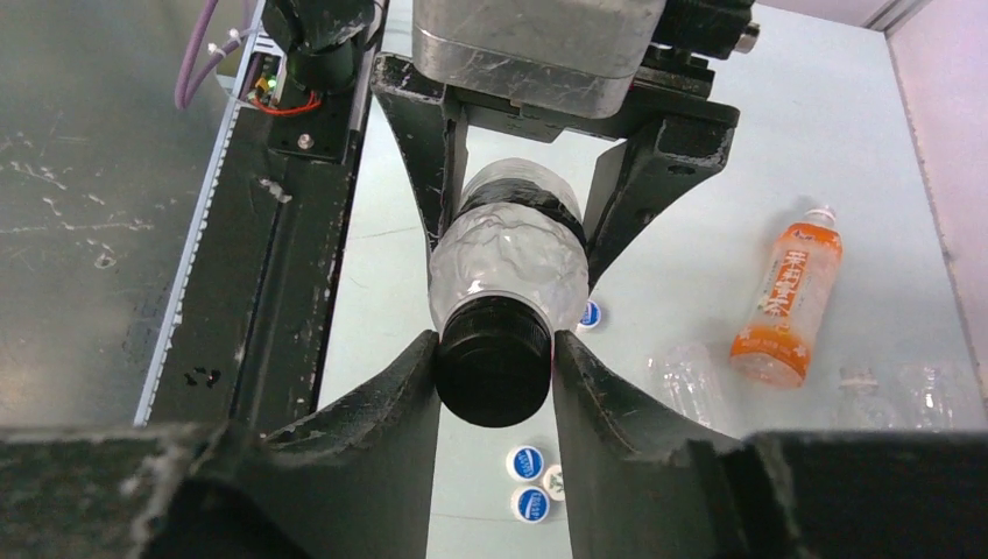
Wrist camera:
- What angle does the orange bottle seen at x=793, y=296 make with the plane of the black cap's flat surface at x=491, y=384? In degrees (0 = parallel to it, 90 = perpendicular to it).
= 42°.
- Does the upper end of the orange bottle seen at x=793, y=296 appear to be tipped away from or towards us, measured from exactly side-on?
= Away.
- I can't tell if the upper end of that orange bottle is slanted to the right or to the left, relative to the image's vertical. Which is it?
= Right.
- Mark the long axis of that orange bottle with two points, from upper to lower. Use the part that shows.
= x=824, y=206 and x=763, y=382
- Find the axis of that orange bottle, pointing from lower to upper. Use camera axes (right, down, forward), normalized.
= [0.51, -0.77, 0.39]
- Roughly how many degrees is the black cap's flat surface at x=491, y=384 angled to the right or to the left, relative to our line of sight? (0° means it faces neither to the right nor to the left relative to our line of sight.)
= Left by 3°.
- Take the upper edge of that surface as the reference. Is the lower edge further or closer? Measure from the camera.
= Further.
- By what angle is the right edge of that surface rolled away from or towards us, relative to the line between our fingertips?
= Towards by 1°.
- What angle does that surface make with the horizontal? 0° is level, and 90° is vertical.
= 43°.
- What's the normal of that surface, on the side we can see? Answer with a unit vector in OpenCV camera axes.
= [-0.03, 0.37, -0.93]
